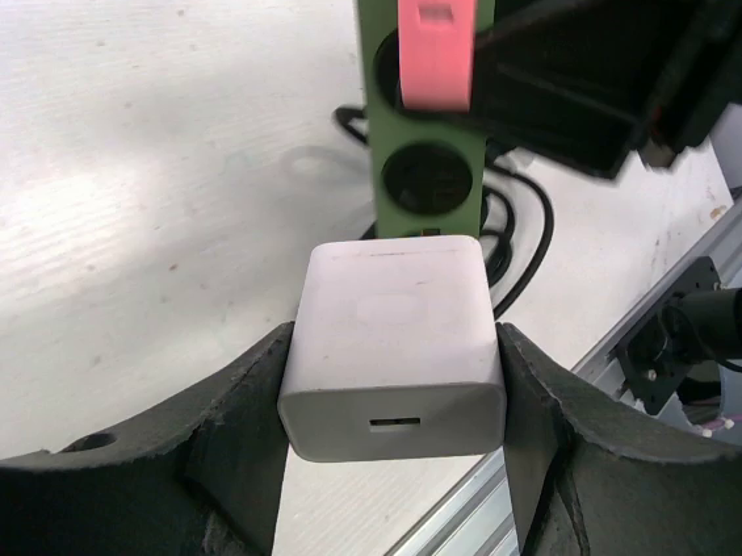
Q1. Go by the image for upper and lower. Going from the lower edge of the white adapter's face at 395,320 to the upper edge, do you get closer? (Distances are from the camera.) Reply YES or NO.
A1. NO

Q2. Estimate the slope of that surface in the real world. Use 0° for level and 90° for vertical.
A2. 51 deg

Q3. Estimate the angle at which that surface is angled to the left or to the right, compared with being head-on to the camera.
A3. left by 6 deg

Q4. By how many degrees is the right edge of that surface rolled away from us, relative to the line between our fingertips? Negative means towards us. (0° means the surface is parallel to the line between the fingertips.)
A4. -3

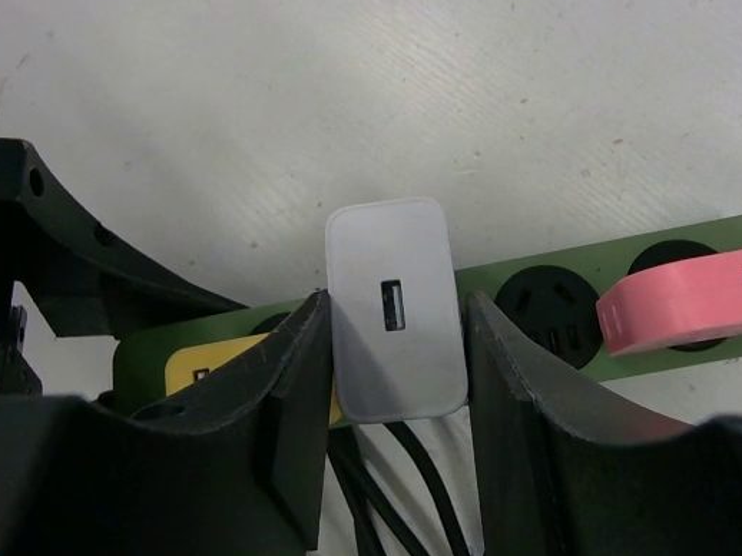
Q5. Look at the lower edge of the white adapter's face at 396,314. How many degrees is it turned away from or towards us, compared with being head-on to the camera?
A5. towards by 8 deg

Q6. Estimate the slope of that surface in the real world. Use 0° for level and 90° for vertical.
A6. 19 deg

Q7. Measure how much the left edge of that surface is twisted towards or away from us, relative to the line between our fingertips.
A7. away by 1 deg

